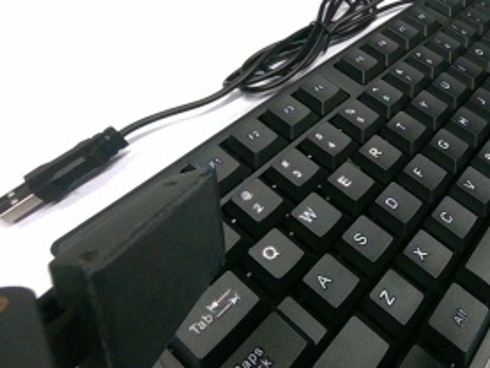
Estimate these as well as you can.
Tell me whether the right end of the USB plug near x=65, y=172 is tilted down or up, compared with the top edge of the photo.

Up

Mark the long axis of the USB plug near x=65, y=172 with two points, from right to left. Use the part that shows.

x=120, y=134 and x=0, y=216

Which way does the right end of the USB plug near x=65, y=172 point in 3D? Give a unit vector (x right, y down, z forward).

x=0.71, y=-0.68, z=0.21

